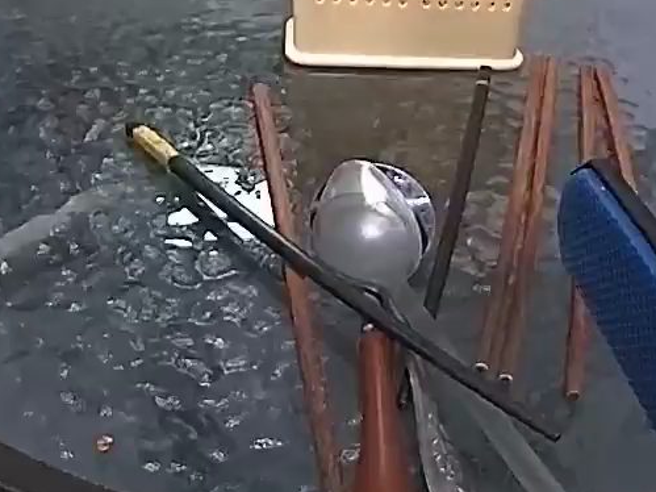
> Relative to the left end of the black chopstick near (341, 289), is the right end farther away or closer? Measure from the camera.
Closer.
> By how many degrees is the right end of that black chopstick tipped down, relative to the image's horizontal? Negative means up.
35
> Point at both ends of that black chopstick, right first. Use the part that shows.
(560, 435) and (129, 127)
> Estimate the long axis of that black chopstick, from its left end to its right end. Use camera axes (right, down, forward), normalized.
[0.67, 0.47, -0.58]
